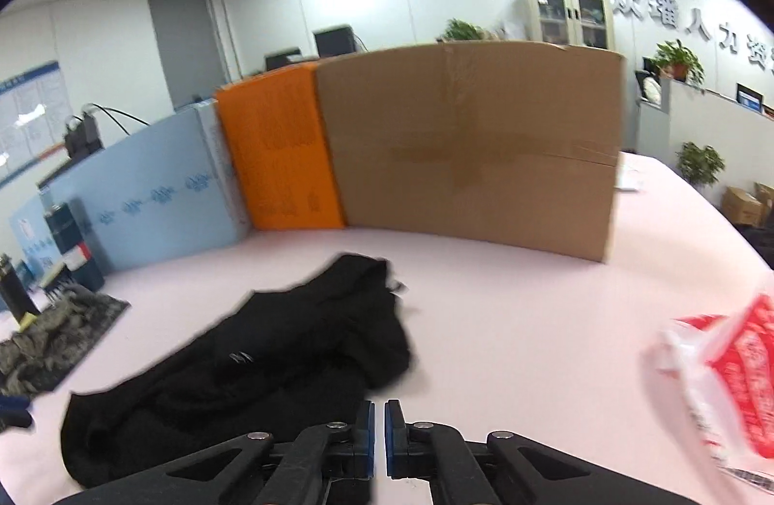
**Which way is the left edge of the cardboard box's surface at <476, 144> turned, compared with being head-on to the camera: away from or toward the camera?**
Away from the camera

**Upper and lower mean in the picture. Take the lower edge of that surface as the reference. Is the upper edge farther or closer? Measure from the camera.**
Closer

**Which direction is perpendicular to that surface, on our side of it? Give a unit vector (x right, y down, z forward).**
[-0.45, 0.49, -0.75]

